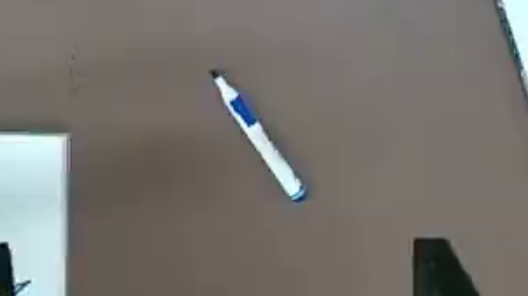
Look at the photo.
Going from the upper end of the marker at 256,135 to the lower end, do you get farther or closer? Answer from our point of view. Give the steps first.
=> Ends: lower 302,200; upper 212,71
Axis, upper to lower (right, down, forward): [0.56, 0.81, 0.19]
Result: farther
